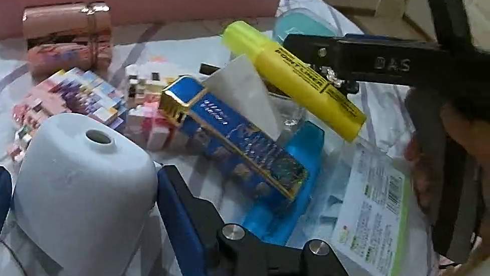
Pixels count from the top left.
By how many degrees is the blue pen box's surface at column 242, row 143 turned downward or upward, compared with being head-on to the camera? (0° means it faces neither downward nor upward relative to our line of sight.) 32 degrees up
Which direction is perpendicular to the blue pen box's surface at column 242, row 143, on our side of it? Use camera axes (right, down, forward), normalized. [0.37, -0.51, -0.77]
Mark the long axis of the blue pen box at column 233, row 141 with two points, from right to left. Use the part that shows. column 296, row 196 and column 166, row 87
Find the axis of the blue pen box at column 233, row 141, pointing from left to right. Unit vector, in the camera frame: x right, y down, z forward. [0.78, 0.62, -0.03]
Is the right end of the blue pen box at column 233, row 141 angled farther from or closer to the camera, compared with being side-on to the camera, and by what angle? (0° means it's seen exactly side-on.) 3 degrees closer
